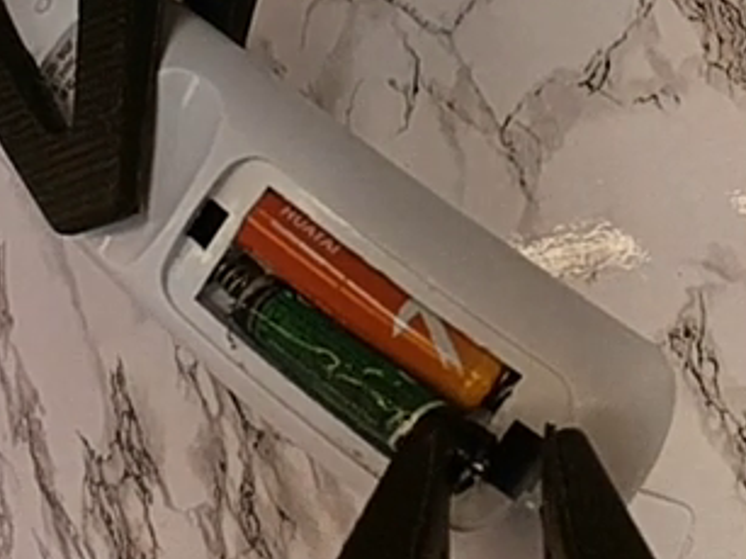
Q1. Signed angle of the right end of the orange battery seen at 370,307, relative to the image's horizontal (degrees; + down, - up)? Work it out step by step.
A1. Ends: right 498,394; left 246,215
Result: 35

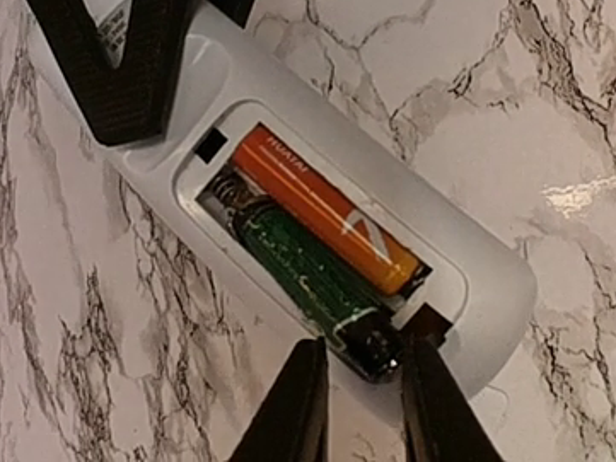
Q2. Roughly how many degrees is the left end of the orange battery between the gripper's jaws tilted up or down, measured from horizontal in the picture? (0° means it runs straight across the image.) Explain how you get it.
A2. Ends: left 242,141; right 416,286
Result: 40° up

